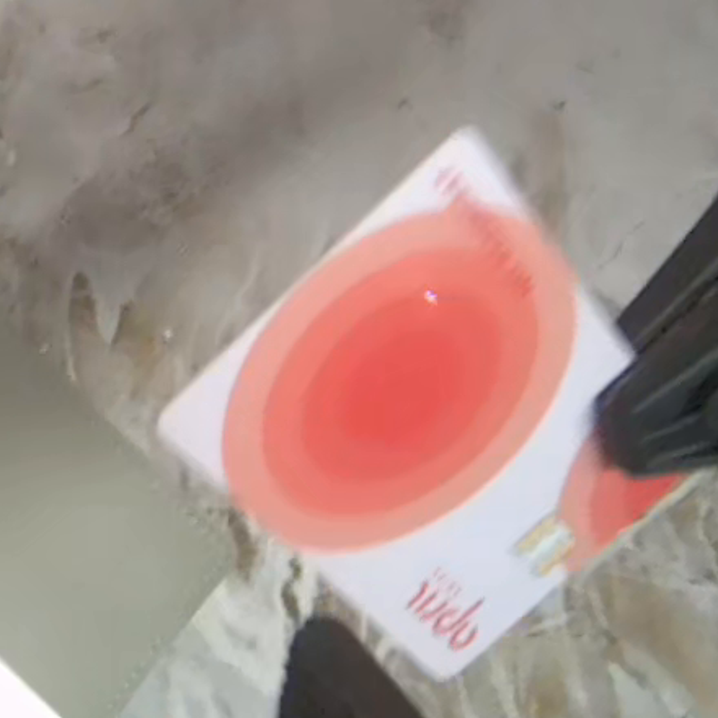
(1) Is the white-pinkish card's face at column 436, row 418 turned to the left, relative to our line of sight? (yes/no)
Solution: no
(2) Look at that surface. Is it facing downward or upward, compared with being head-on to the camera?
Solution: downward
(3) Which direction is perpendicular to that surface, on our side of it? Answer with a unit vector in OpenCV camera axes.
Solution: [0.51, 0.56, -0.65]
